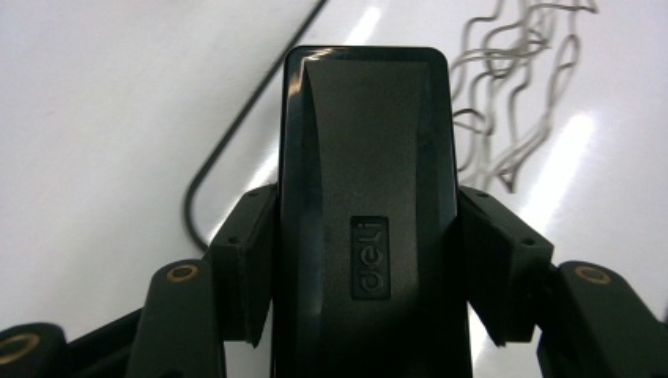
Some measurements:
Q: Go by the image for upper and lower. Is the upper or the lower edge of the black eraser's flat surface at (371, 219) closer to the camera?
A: lower
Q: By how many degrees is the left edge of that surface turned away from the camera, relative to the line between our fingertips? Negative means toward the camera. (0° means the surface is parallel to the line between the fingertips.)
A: -2
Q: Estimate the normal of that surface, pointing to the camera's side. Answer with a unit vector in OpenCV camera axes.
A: (0.04, -0.26, -0.96)
